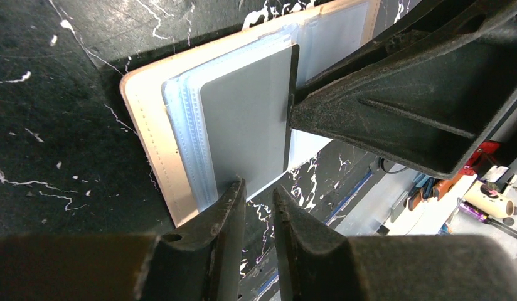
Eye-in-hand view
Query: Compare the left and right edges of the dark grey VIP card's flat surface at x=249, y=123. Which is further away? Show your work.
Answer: Normal (right, down, forward): x=0.66, y=0.48, z=-0.58
Result: Right
